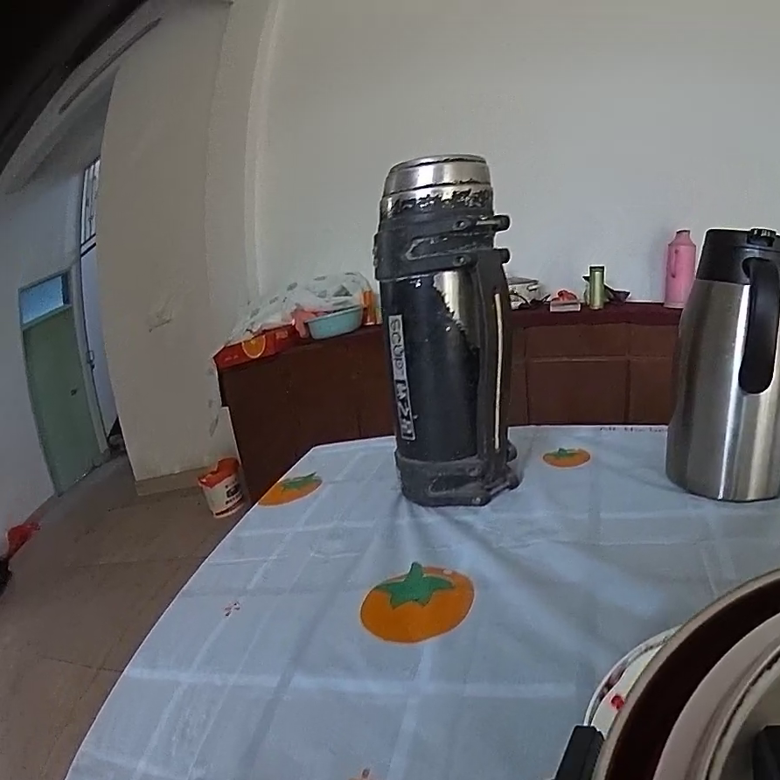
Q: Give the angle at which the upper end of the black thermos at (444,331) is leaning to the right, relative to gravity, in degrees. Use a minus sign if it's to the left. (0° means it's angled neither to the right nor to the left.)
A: 0
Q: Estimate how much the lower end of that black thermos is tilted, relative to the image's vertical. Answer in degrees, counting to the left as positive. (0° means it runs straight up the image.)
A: -4
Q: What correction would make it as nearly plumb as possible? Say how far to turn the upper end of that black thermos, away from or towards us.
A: Turn it towards us by 2 degrees
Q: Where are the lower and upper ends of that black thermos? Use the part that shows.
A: (463,509) and (442,154)
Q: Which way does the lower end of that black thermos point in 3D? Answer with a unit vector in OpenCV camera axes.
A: (0.17, 0.97, 0.19)
